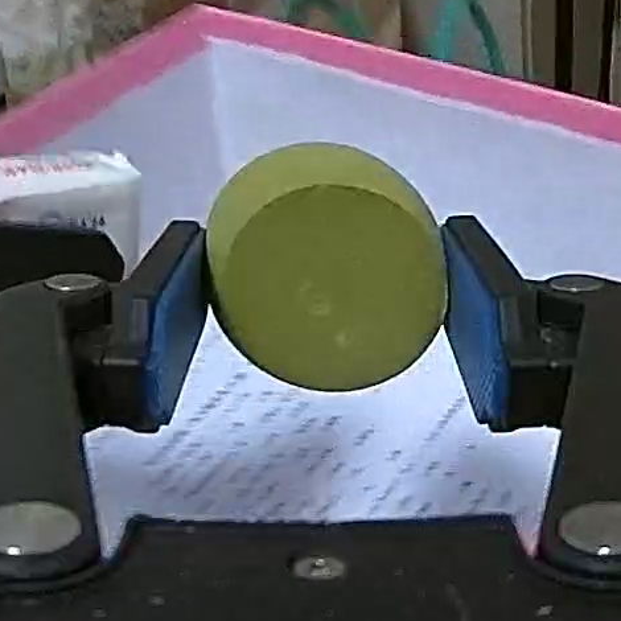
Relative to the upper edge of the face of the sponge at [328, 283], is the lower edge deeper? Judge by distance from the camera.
Yes.
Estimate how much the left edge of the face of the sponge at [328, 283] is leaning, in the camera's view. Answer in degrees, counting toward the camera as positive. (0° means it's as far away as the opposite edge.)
2
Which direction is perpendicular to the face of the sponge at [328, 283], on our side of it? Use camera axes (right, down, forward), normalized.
[0.01, 0.33, -0.94]
